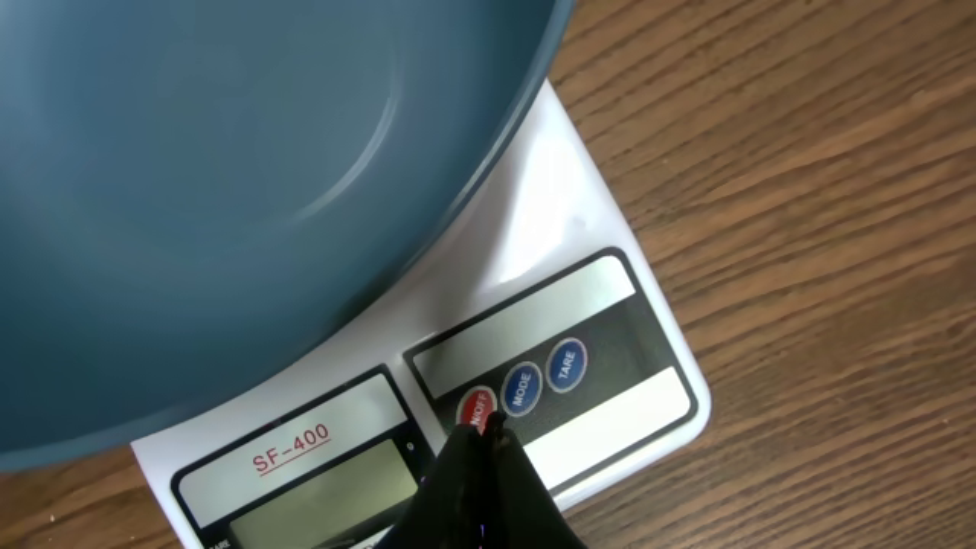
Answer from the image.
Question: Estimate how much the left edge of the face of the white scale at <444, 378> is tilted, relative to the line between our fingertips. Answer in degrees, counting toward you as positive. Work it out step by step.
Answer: Normal (right, down, forward): [0.04, 0.01, -1.00]
Line between the fingertips: [1.00, 0.01, 0.00]
Result: 3

